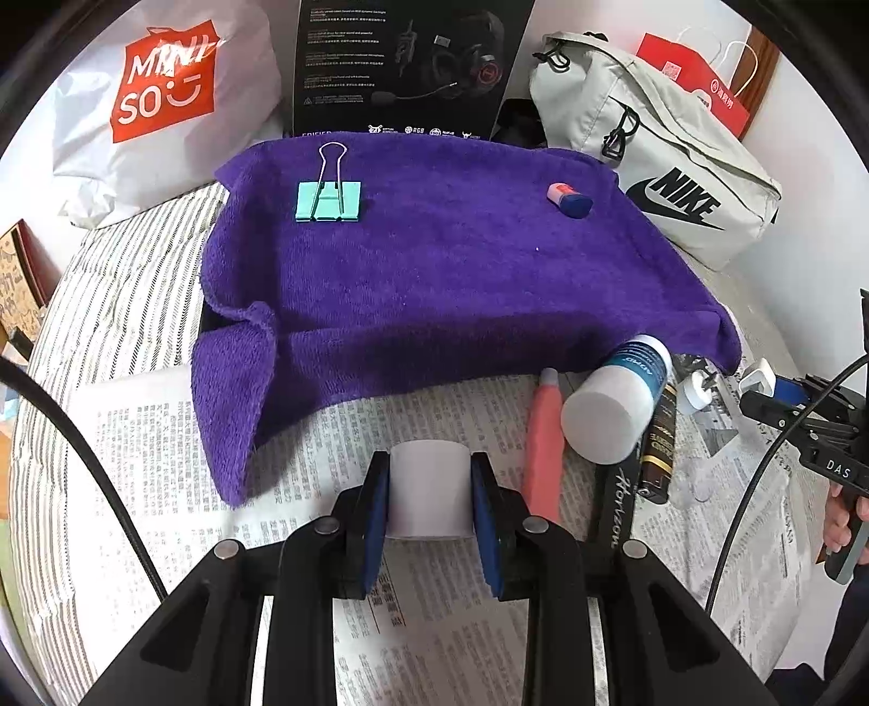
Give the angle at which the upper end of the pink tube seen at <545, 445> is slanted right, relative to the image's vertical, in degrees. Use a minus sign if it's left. 3
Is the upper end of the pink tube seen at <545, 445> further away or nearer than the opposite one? Further away
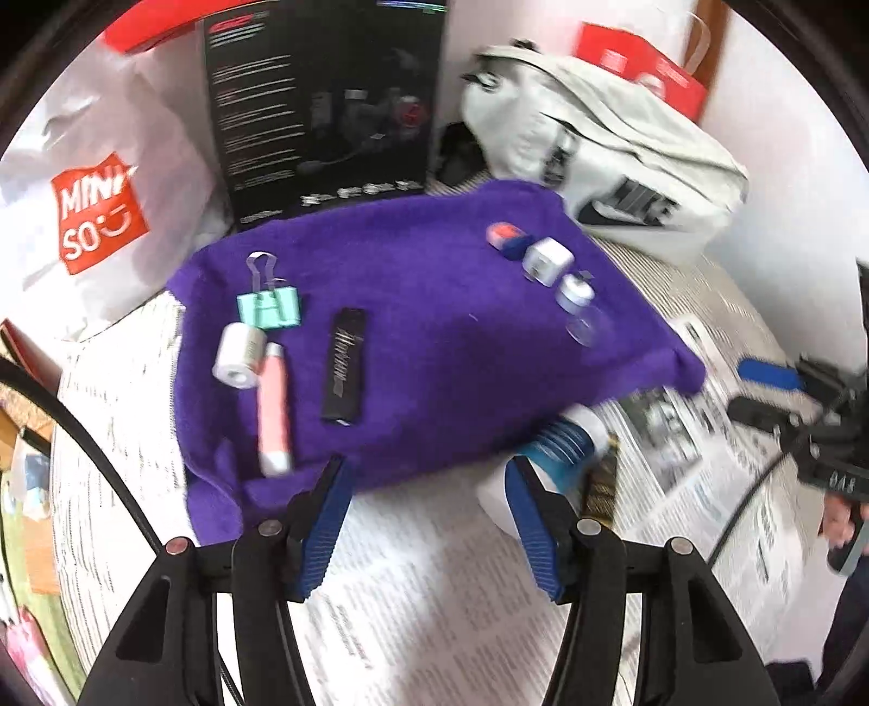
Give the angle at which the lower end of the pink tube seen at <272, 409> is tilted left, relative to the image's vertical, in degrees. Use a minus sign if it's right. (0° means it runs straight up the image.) -1
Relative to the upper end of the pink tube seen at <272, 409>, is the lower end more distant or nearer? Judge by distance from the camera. Nearer
